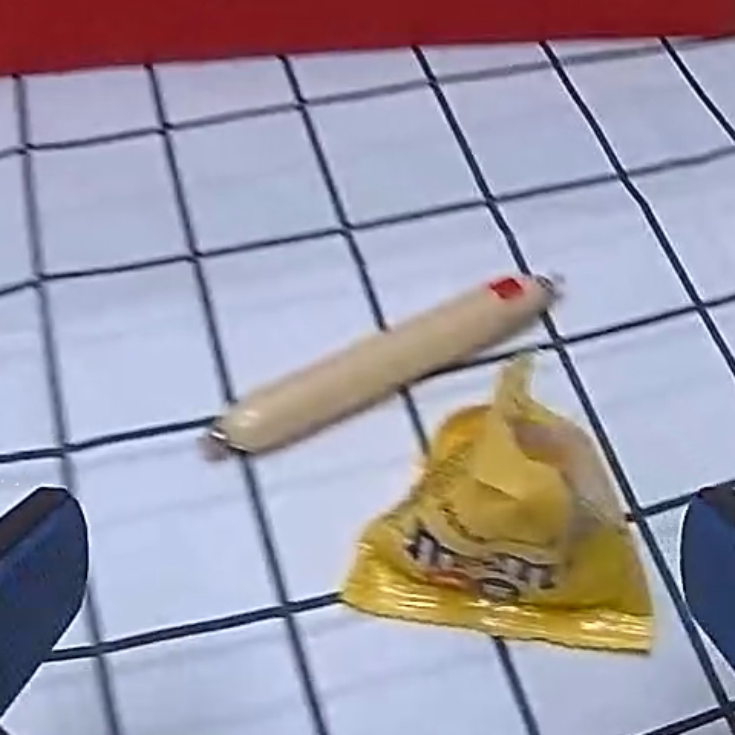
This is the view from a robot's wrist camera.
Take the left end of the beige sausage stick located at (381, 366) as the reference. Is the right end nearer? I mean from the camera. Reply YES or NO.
NO
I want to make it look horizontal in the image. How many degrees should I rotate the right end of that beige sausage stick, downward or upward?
Turn it down by 25°
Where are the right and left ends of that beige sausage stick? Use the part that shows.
(555, 283) and (206, 447)
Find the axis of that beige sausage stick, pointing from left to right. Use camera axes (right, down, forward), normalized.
x=0.86, y=-0.40, z=0.30
